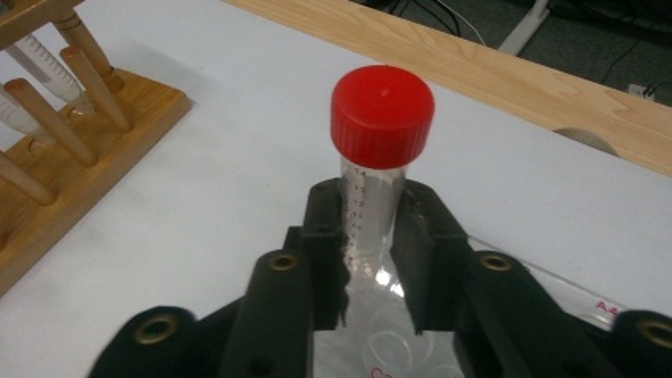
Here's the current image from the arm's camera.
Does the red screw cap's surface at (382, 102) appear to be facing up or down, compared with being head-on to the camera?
Up.
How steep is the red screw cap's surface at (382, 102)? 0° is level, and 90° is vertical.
4°.
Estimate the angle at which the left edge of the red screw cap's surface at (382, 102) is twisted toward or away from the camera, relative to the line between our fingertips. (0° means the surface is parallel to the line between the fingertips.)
0°.
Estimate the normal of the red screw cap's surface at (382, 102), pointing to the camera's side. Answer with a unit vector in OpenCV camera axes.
(0.02, -0.51, -0.86)
